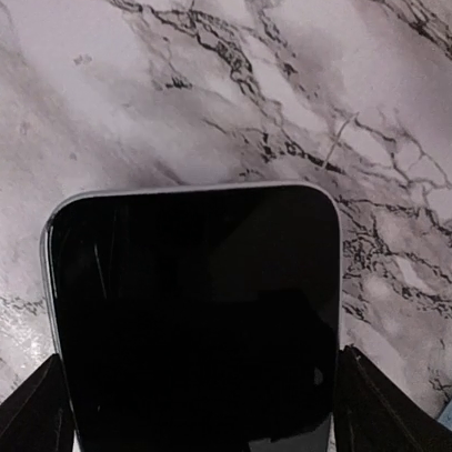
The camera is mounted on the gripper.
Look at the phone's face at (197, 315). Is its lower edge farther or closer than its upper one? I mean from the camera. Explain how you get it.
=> Normal (right, down, forward): (0.16, 0.09, -0.98)
Result: farther
